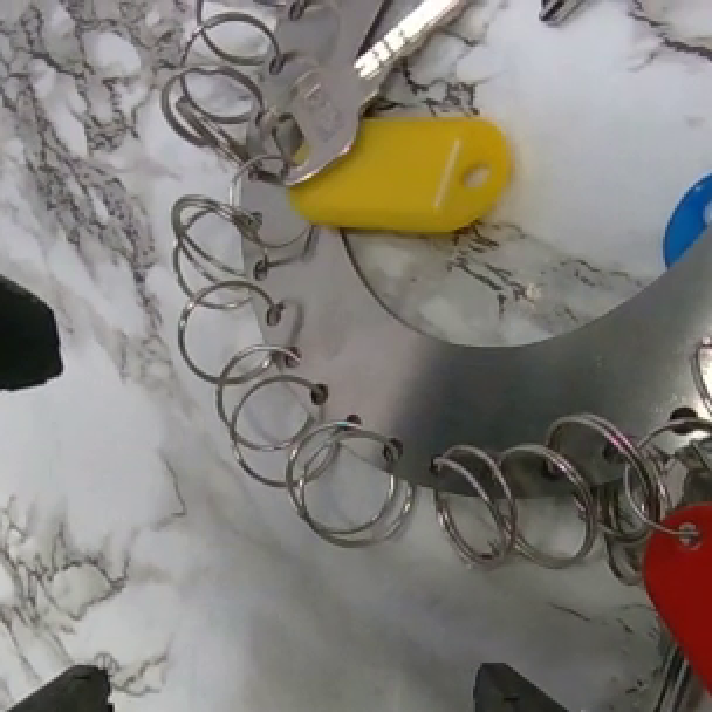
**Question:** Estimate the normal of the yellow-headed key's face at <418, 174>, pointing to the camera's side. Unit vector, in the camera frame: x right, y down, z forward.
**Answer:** (-0.47, -0.32, -0.82)

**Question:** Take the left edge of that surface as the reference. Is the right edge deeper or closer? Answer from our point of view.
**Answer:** closer

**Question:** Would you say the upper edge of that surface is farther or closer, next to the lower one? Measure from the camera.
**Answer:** farther

